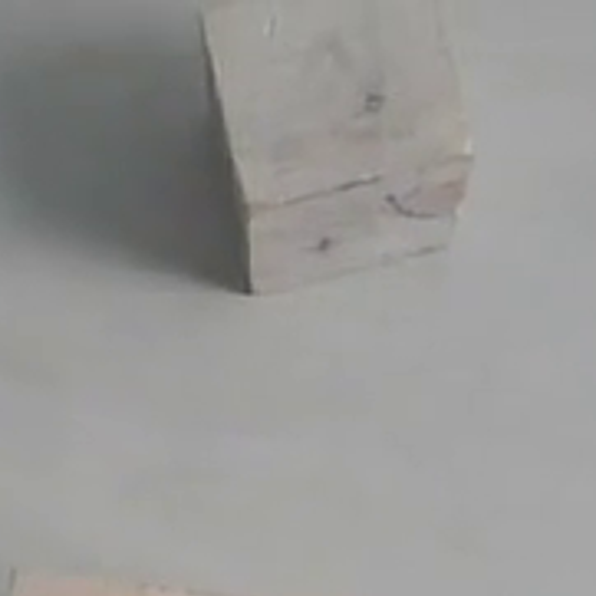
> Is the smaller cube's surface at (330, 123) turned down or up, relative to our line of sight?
Up
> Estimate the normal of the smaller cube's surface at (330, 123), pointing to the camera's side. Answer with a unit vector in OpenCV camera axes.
[-0.02, -0.23, -0.97]
